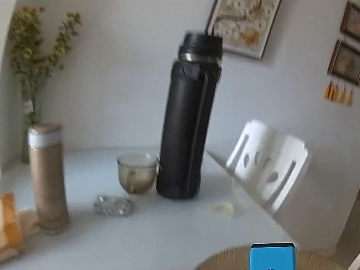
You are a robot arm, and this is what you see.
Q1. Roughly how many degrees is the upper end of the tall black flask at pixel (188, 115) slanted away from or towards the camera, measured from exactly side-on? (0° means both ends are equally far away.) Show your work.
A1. Ends: upper (205, 33); lower (177, 199)
Axis, lower to upper (right, down, forward): (0.11, -0.98, -0.17)
Result: towards the camera by 6 degrees

